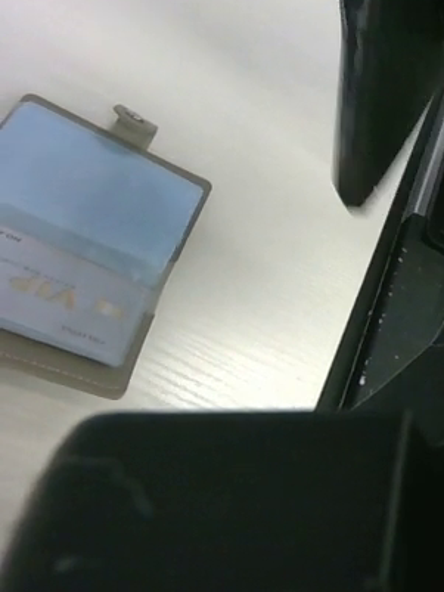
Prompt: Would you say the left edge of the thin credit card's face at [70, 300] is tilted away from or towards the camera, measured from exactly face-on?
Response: towards the camera

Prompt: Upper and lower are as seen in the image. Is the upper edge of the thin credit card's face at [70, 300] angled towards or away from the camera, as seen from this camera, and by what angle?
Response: 45° away from the camera

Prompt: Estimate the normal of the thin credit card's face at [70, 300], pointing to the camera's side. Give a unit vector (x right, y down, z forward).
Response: x=0.43, y=-0.68, z=-0.59

